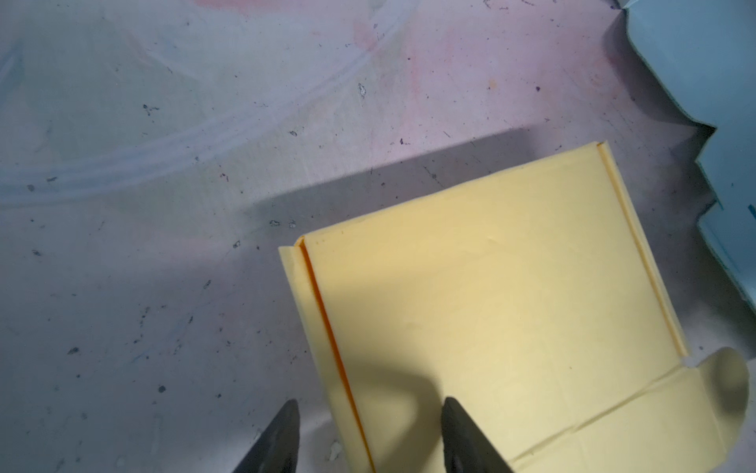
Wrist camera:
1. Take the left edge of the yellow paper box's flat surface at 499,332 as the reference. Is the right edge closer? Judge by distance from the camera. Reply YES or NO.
NO
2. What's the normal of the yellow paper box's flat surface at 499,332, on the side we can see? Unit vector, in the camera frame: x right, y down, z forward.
(0.21, -0.22, -0.95)
